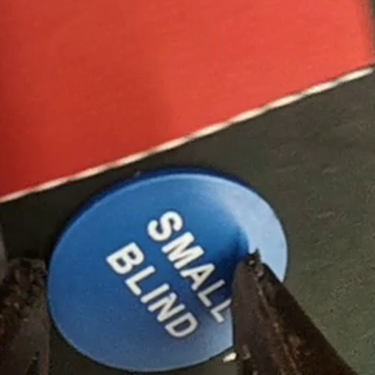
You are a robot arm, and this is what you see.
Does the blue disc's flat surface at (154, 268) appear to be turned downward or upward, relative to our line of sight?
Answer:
down
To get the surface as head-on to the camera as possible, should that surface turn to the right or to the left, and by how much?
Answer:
turn it left by 11 degrees
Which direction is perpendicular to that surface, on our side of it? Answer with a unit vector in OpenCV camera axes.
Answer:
x=0.21, y=0.43, z=-0.88
